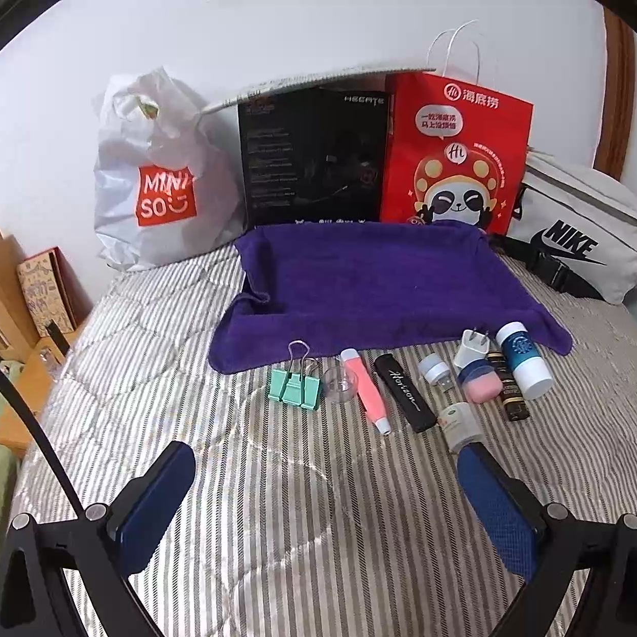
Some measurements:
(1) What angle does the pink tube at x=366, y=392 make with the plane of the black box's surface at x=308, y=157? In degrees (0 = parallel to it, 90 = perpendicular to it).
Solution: 75 degrees
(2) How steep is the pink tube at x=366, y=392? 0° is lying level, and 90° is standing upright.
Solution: 3 degrees
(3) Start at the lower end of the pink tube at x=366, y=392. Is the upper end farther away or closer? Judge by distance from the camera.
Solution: farther away
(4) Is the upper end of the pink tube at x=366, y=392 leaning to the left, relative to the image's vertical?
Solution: yes
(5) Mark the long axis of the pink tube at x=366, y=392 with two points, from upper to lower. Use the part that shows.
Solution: x=345, y=350 and x=387, y=434
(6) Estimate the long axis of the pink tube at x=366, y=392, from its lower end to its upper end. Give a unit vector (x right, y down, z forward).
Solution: x=-0.31, y=-0.65, z=0.69
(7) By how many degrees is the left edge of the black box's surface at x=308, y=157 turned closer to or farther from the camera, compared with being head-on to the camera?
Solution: 2 degrees closer
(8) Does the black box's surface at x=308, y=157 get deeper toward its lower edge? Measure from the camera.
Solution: yes
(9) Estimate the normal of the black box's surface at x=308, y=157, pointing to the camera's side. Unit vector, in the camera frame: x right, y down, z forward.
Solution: x=0.06, y=0.64, z=-0.77
